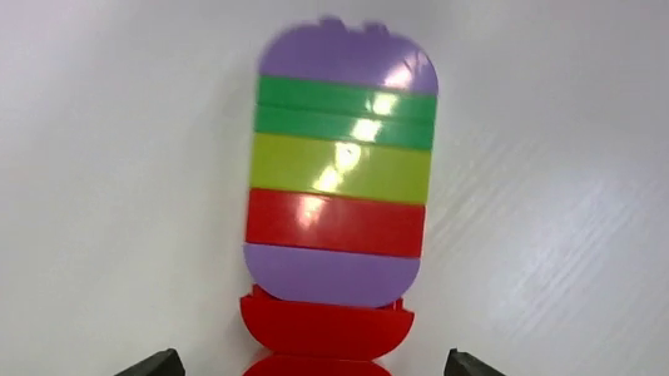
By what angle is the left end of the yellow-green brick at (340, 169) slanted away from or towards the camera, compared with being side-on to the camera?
3° towards
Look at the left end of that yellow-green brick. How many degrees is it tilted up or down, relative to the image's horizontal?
6° up
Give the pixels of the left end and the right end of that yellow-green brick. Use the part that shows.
(251, 160) and (429, 178)
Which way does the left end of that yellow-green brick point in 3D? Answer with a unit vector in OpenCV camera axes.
[-0.99, -0.10, -0.04]
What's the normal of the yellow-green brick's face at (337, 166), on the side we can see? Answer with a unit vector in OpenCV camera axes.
[0.05, -0.13, -0.99]
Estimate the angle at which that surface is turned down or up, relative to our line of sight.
10° up
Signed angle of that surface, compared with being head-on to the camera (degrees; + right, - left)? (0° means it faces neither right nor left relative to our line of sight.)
4
